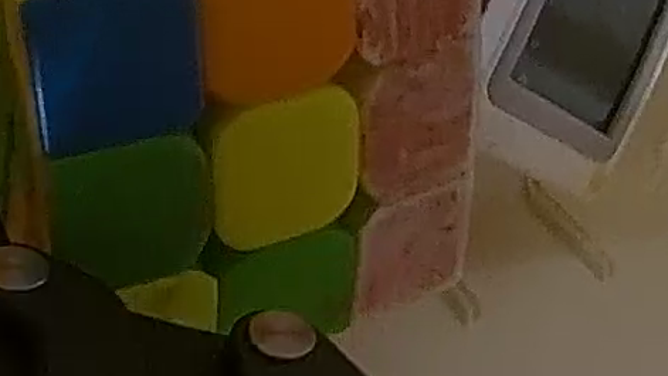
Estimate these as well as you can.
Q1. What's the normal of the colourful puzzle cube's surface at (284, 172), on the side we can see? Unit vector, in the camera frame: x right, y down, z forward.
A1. (0.46, 0.47, -0.75)

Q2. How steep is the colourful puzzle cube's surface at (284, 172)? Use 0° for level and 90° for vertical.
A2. 1 degree

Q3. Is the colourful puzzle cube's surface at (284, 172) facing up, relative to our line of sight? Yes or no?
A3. no

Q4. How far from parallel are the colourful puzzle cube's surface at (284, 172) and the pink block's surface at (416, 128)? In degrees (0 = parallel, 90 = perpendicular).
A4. 1 degree

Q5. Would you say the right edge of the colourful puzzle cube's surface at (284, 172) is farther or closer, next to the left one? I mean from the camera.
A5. farther

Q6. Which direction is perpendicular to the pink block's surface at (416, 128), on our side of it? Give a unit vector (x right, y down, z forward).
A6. (0.45, 0.48, -0.75)

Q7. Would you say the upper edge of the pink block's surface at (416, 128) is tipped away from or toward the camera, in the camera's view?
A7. toward

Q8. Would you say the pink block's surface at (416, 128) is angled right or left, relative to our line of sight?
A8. right

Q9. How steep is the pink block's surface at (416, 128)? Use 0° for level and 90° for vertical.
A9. 0 degrees

